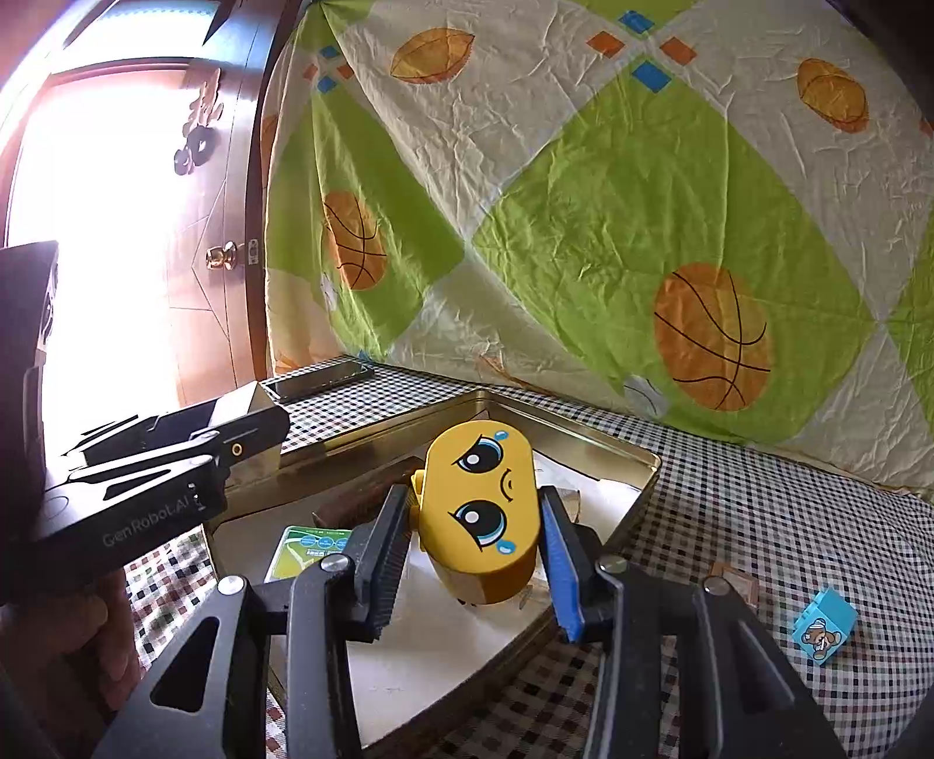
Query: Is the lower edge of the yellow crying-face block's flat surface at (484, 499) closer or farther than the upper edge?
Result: Closer.
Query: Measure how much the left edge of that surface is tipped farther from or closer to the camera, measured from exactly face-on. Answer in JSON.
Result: {"direction": "farther", "degrees": 5}
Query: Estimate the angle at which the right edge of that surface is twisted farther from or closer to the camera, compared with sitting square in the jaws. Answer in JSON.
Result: {"direction": "closer", "degrees": 6}
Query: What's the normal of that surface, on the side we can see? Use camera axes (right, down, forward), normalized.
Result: (-0.11, -0.79, -0.61)
